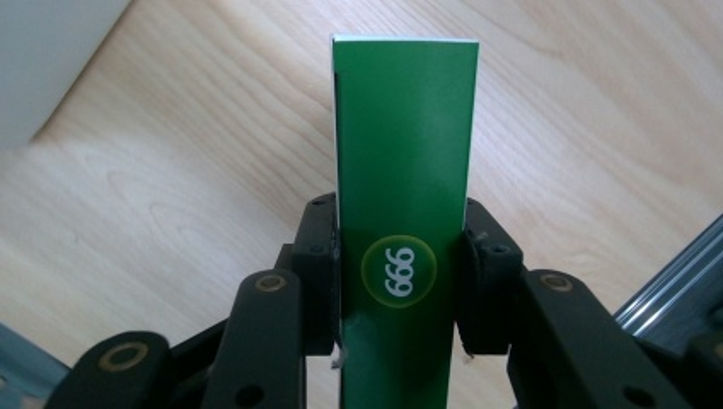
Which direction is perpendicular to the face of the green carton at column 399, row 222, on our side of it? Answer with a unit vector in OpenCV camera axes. x=0.00, y=0.26, z=-0.97
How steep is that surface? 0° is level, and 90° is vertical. 3°
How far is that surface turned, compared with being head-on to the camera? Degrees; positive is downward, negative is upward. 18
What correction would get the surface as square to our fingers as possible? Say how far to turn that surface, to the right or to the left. 0°
